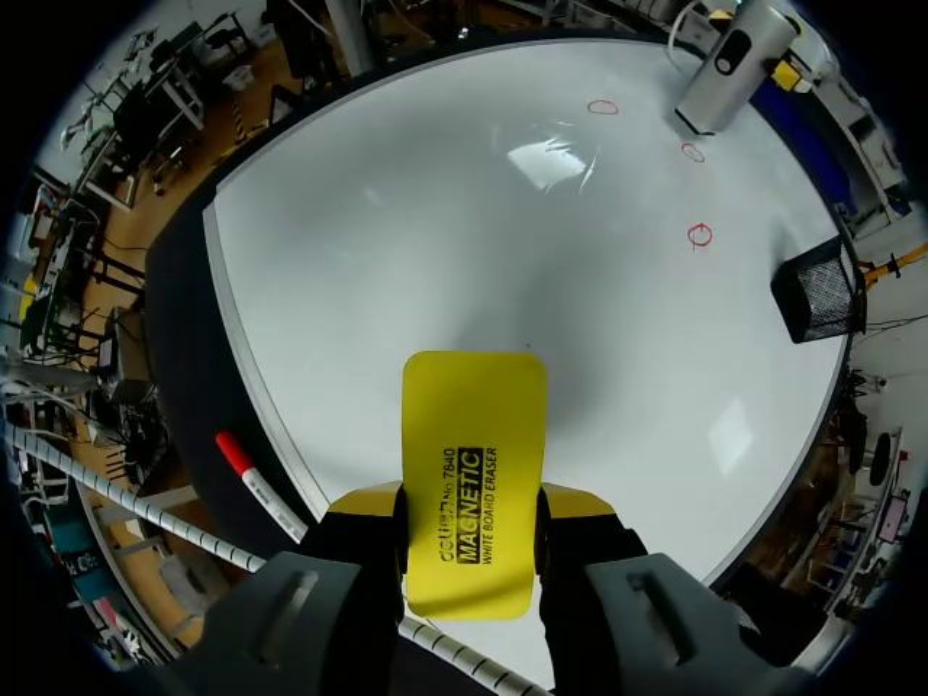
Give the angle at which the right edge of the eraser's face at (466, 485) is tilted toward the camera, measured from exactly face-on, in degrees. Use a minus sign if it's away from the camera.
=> 2
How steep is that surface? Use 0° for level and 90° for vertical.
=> 1 degree.
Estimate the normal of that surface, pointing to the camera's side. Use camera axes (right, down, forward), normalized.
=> [-0.04, -0.15, -0.99]
